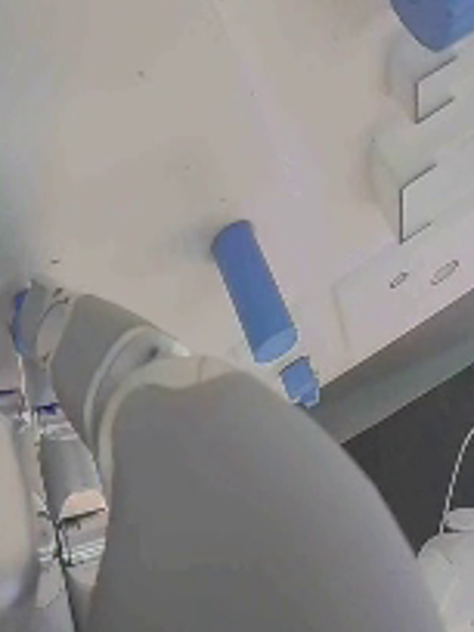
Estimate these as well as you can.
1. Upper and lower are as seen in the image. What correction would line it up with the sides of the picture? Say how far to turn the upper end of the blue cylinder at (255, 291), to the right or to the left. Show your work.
Ends: upper (226, 227); lower (281, 356)
Result: Turn it right by 23 deg
